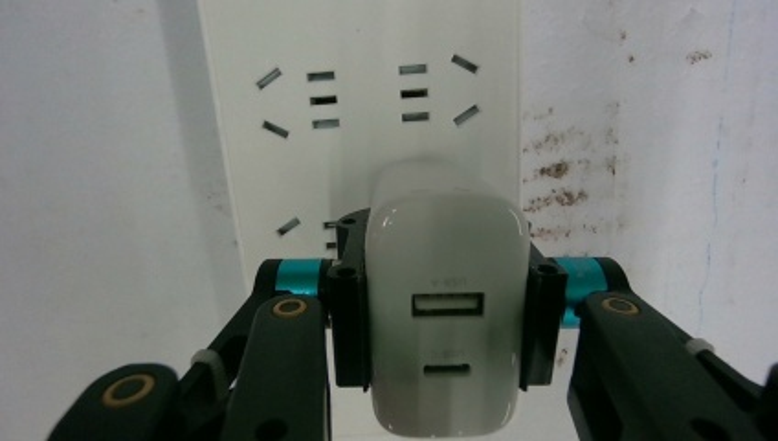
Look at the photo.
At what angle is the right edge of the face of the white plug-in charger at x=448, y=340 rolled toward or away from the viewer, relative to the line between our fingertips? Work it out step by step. Normal (right, down, forward): (0.01, 0.27, -0.96)
Line between the fingertips: (1.00, 0.01, 0.01)
Result: 0 deg.
